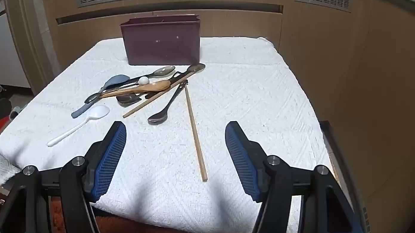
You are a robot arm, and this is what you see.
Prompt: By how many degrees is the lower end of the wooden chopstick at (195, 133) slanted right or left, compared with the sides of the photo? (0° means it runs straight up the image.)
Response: Right by 12 deg.

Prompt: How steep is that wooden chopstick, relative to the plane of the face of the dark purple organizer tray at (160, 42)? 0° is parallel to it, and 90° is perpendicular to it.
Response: 79 deg.

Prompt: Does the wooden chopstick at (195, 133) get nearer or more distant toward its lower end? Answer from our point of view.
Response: Nearer.

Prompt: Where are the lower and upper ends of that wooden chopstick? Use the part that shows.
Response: (205, 181) and (184, 85)

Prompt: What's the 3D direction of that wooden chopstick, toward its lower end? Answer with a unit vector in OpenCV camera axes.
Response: x=0.21, y=0.67, z=-0.71

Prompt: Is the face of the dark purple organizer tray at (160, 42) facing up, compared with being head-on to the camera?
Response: No.

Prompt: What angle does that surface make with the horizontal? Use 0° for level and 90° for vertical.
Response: 89 deg.

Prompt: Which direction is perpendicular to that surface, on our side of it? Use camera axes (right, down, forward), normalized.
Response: x=0.02, y=0.68, z=-0.74

